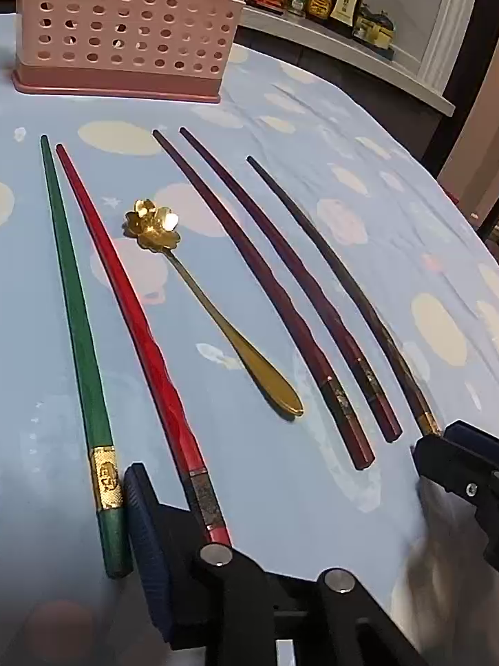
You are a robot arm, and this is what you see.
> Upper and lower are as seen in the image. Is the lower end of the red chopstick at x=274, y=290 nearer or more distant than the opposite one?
Nearer
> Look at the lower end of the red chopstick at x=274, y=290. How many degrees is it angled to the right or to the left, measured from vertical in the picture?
To the right by 32 degrees
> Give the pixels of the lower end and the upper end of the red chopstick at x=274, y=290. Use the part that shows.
x=366, y=467 and x=153, y=131
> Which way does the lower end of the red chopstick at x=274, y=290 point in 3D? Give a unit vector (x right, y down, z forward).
(0.44, 0.79, -0.43)
